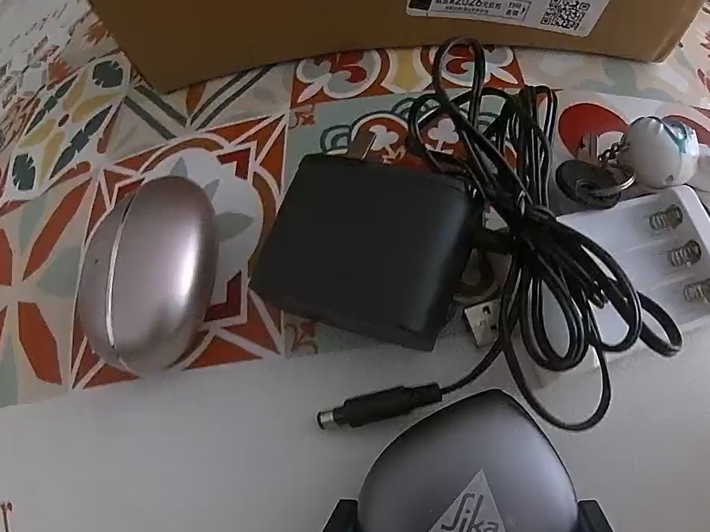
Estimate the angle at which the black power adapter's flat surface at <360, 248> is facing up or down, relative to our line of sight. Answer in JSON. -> {"direction": "up", "degrees": 21}
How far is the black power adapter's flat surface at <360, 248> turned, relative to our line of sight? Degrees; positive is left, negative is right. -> 15
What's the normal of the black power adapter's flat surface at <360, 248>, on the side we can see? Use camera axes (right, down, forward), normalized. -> (-0.25, -0.31, -0.92)
